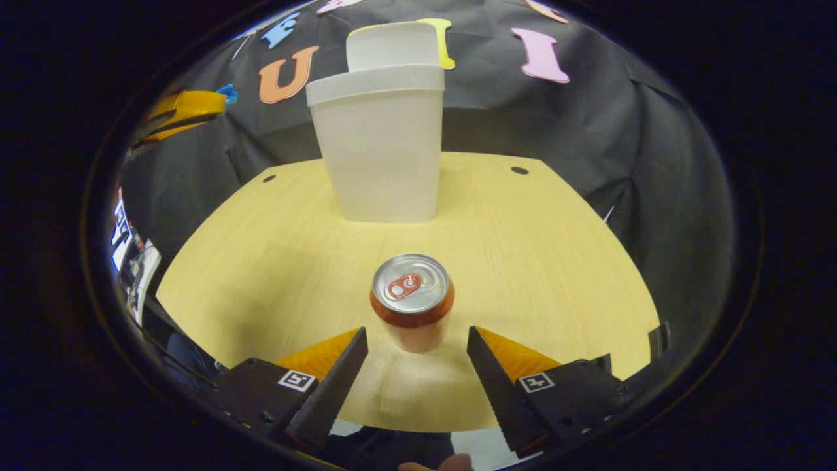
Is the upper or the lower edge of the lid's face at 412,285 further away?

upper

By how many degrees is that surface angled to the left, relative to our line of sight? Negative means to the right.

4

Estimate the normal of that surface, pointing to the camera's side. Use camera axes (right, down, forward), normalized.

[-0.04, -0.54, -0.84]

